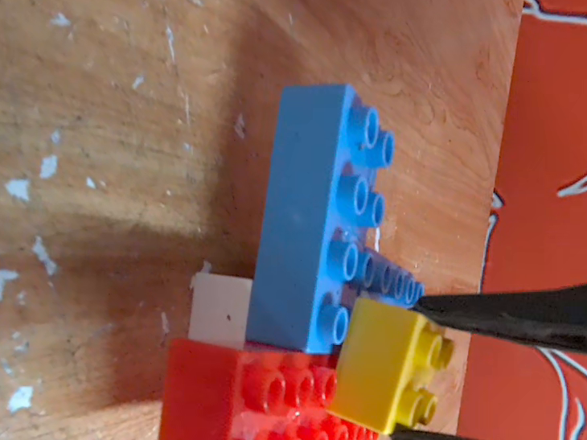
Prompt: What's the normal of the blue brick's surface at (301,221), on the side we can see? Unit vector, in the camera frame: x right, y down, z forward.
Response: (-0.42, -0.21, -0.88)

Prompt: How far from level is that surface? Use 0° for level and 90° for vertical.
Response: 89°

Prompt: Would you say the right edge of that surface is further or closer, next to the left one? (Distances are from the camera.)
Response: Closer

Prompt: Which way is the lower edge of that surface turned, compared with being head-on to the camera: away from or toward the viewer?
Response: Toward the viewer

